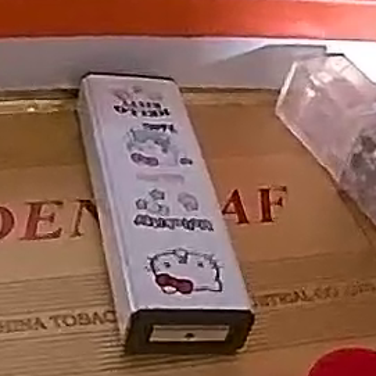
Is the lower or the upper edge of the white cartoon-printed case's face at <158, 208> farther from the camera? The upper edge.
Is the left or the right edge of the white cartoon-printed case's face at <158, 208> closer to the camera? The left edge.
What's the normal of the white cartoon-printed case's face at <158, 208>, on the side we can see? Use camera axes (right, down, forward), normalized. [0.25, -0.74, -0.62]
